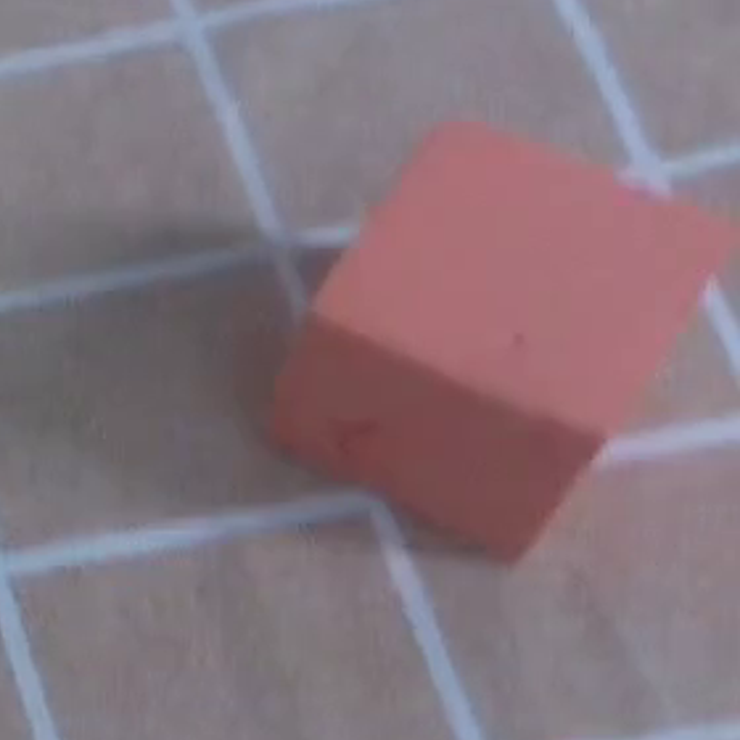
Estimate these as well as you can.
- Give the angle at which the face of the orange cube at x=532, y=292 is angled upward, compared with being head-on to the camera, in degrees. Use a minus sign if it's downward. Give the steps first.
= Normal (right, down, forward): [0.17, -0.47, -0.87]
Result: 30
